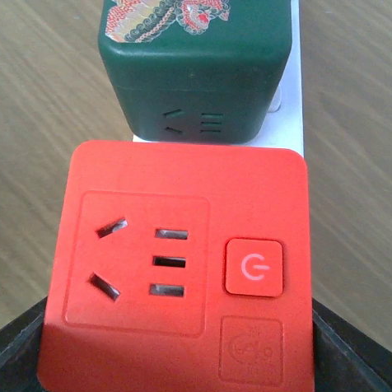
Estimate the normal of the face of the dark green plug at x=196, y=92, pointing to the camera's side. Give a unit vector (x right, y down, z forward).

x=-0.07, y=0.96, z=-0.26

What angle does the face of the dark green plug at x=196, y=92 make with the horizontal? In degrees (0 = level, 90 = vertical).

89°

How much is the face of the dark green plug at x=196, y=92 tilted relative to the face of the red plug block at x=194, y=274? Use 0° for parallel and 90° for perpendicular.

90°

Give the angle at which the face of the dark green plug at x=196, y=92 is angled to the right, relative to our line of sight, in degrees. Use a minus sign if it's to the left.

-6

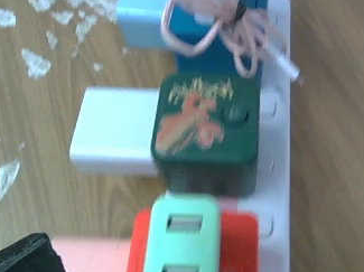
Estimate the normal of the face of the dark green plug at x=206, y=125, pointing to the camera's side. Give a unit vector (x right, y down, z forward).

x=-0.12, y=-0.44, z=-0.89

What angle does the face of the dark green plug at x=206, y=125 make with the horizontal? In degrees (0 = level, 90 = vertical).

2°

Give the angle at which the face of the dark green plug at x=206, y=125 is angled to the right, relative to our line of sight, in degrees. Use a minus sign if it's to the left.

-5

